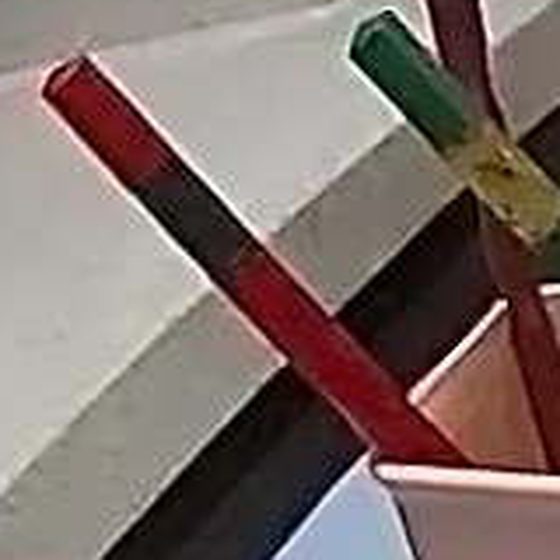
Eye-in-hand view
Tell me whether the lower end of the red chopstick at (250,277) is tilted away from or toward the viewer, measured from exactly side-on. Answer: away from the viewer
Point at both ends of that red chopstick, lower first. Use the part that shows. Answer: (453,485) and (55,66)
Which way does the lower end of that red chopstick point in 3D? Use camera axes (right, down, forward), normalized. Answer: (0.66, 0.66, 0.35)
